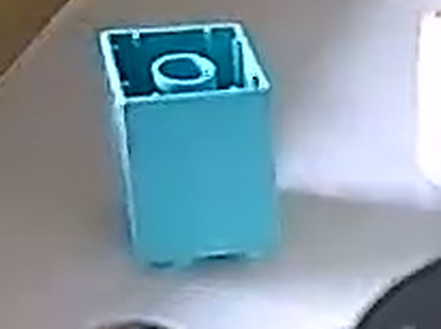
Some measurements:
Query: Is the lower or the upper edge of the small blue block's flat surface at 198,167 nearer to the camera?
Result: the upper edge
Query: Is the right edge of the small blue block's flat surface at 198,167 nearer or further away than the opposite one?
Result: further away
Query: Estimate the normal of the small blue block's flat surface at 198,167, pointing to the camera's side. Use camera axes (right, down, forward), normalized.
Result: x=0.19, y=0.52, z=-0.83
